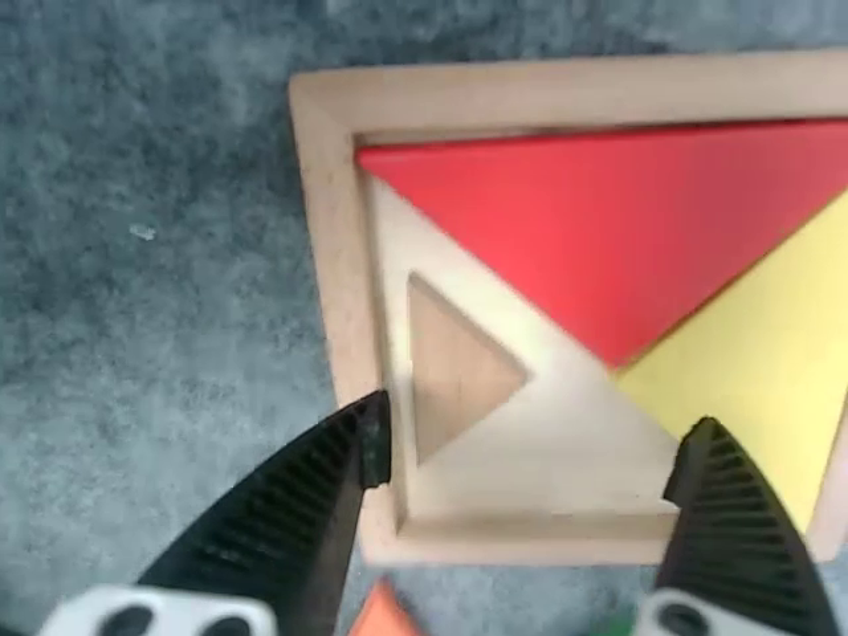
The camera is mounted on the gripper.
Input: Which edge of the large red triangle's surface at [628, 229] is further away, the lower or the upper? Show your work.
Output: Normal (right, down, forward): x=-0.07, y=0.46, z=-0.88
Result: The lower edge
